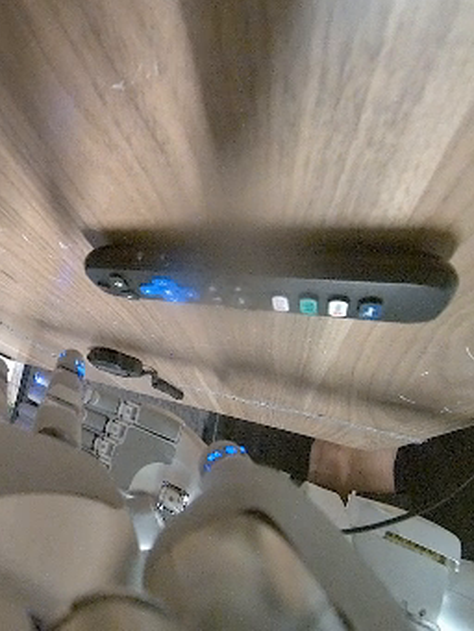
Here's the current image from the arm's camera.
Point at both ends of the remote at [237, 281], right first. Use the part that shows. [455, 291] and [85, 274]
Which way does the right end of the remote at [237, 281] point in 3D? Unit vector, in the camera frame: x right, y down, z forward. [0.98, 0.09, -0.17]
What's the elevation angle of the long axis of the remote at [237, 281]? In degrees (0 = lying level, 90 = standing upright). 1°.
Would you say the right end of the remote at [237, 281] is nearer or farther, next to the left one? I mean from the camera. Nearer.
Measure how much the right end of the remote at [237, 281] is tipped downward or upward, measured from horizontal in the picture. 3° down.
